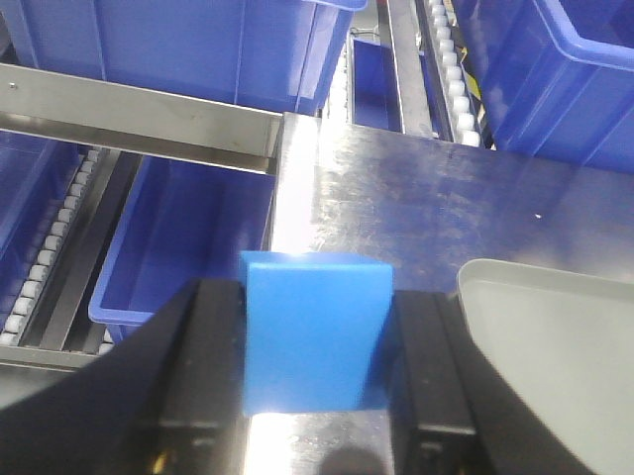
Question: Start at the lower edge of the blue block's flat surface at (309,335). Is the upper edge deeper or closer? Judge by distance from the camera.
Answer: Closer.

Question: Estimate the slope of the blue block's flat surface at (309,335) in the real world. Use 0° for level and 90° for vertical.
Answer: 65°.

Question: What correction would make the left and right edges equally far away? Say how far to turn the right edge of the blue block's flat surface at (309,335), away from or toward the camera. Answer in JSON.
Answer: {"turn": "toward", "degrees": 6}

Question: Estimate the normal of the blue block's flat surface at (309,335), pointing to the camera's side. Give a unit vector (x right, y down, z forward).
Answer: (0.11, 0.35, -0.93)

